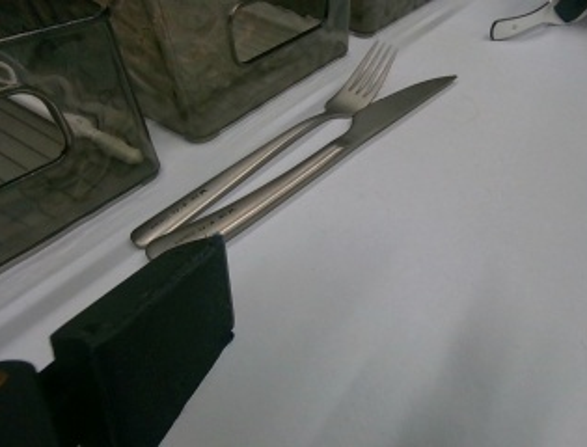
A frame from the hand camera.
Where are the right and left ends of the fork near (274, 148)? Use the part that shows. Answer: (403, 62) and (134, 242)
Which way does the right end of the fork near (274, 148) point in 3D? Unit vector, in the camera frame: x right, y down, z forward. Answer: x=0.66, y=-0.59, z=0.46
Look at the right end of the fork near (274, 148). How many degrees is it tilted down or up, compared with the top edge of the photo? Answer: Up by 34 deg.
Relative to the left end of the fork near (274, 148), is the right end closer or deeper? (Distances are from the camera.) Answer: Deeper.
